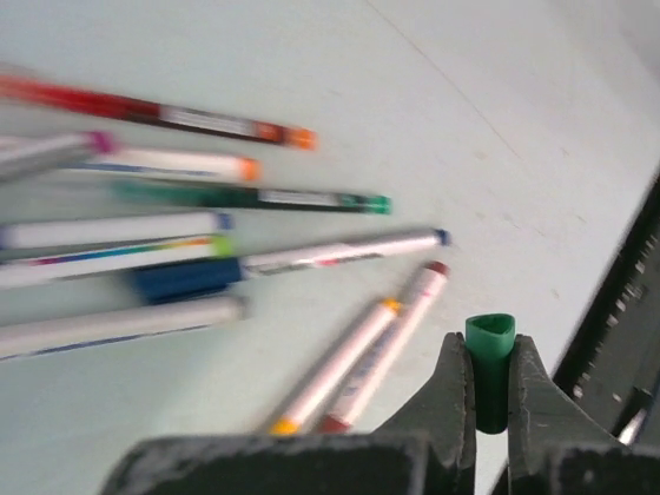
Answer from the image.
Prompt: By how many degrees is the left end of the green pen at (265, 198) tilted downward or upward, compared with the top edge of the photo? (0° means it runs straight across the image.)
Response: upward by 3°

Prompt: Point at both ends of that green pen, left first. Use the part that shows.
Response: (112, 190) and (390, 205)

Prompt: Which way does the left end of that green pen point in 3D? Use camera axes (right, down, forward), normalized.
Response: [-0.98, 0.00, -0.20]

